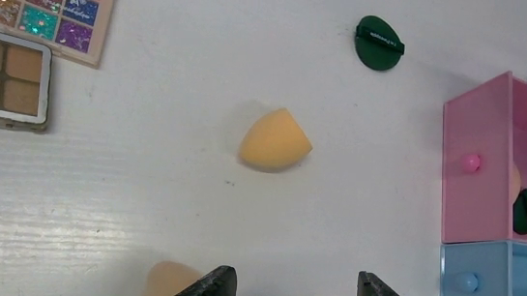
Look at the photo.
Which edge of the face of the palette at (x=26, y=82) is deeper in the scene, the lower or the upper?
upper
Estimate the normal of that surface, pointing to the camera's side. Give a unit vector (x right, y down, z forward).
x=0.37, y=-0.30, z=-0.88
